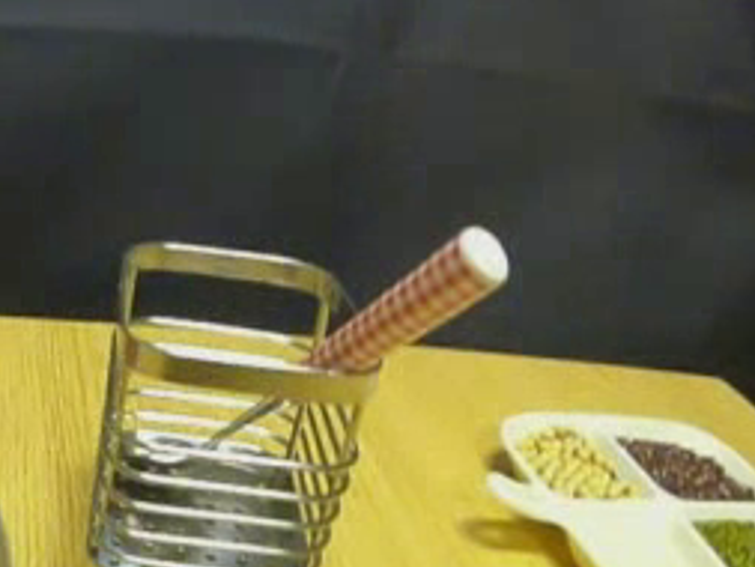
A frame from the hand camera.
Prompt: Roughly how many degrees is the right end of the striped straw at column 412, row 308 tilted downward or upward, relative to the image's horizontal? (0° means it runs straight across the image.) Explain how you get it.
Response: Ends: right column 502, row 246; left column 318, row 368
Result: Up by 34 degrees.

